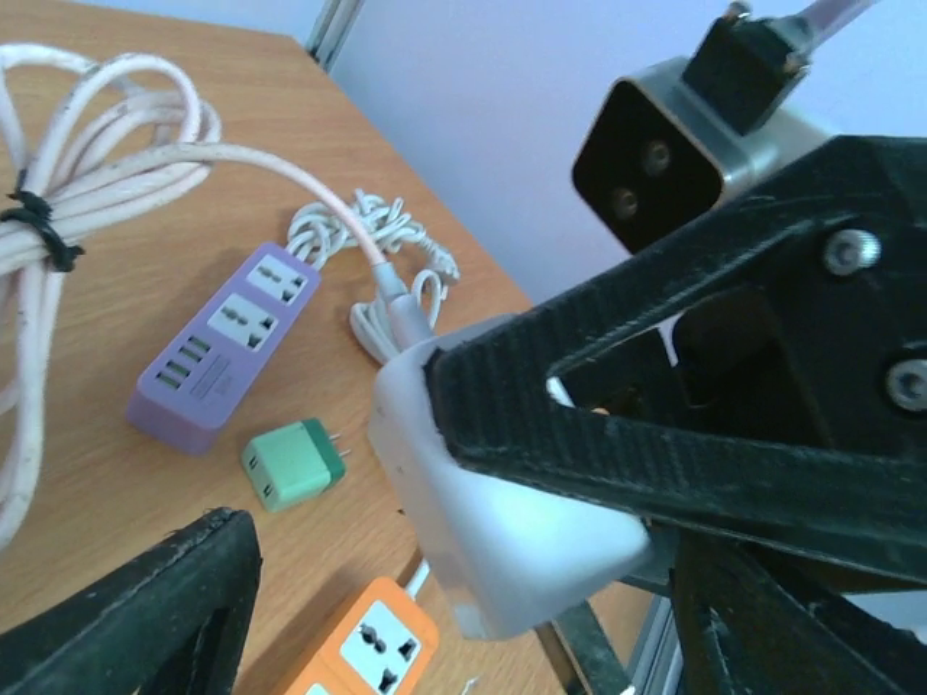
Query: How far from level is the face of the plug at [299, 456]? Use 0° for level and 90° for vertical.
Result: 3 deg
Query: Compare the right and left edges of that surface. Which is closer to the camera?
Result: left
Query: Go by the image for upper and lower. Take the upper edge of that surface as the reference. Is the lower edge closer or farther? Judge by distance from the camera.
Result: closer
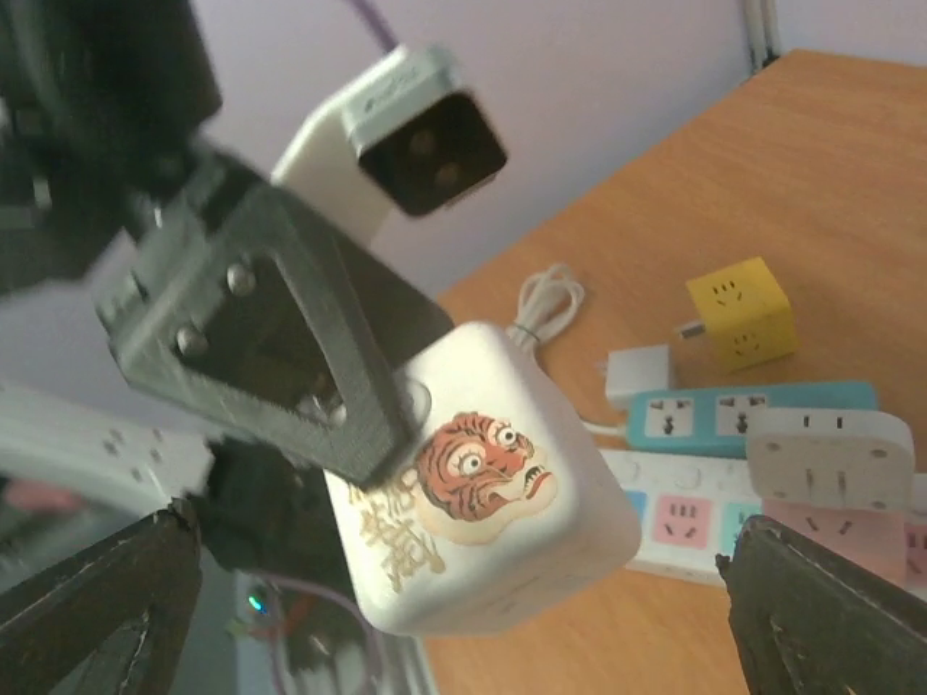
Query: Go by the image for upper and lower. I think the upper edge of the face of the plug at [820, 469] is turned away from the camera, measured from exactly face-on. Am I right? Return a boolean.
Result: false
